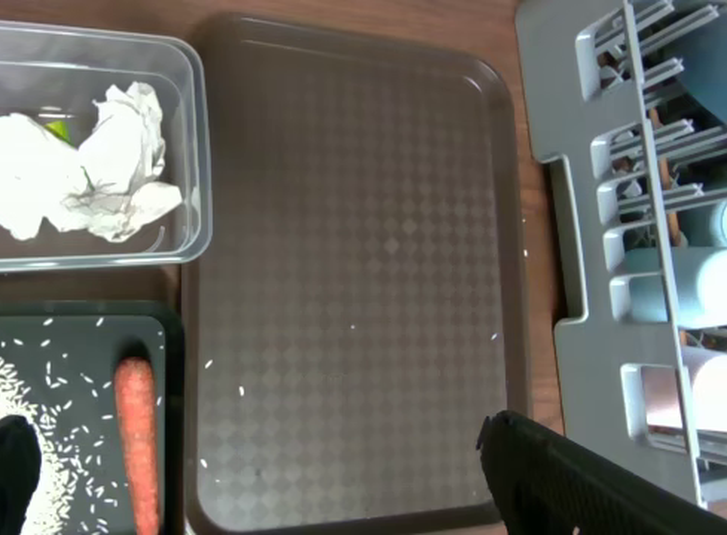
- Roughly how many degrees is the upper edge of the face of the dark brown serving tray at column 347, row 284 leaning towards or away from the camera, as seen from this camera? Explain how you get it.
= Normal (right, down, forward): [0.47, -0.11, -0.88]
Result: away by 5°
